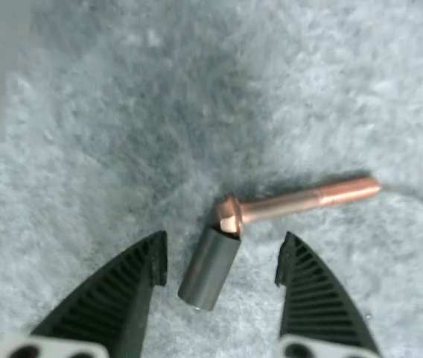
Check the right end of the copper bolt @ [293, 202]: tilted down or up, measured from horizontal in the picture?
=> up
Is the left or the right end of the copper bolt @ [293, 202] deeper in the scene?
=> right
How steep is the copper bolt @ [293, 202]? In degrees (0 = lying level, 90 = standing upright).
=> 6 deg
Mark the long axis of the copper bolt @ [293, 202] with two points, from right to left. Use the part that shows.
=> [380, 184] and [217, 219]
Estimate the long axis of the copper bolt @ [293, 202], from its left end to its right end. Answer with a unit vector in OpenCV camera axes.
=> [0.97, -0.20, 0.15]
